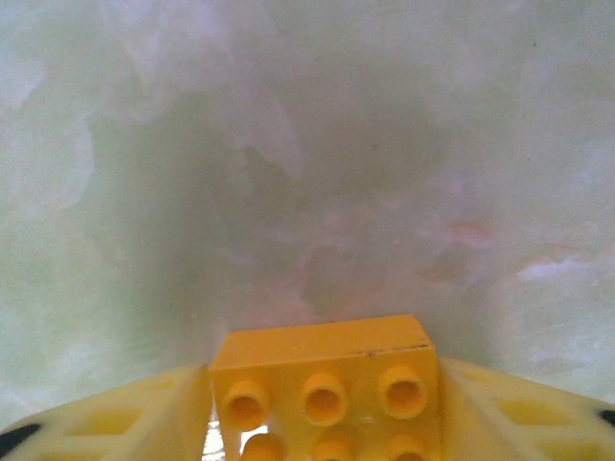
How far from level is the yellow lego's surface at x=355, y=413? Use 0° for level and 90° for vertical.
5 deg
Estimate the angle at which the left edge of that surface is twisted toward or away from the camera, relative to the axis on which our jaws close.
away by 1 deg
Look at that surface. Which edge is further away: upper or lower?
lower
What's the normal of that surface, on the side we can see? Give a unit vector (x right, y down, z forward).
x=-0.03, y=0.07, z=-1.00
